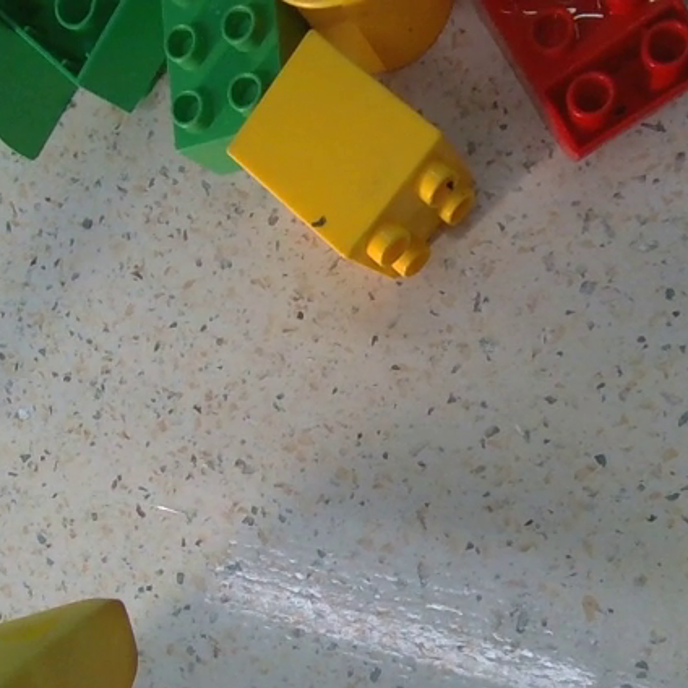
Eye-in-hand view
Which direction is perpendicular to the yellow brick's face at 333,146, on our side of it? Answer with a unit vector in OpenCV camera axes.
x=-0.39, y=-0.06, z=-0.92
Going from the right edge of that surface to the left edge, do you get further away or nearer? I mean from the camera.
Further away.
